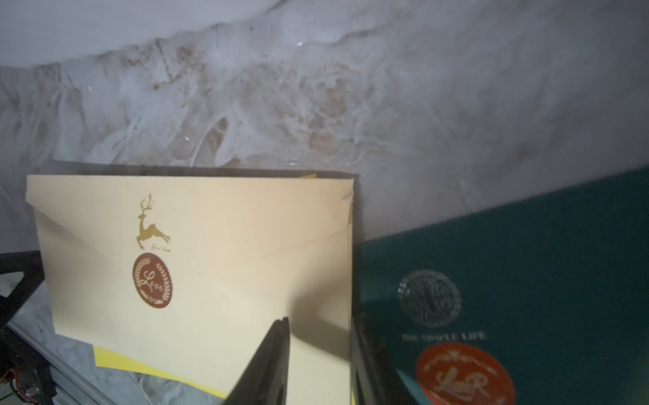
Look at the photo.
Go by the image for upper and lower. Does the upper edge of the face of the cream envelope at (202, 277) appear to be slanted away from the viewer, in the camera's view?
Nope.
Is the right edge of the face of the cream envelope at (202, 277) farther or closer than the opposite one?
Closer.
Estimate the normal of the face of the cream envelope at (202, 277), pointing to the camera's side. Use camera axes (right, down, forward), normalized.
x=-0.33, y=0.20, z=-0.92
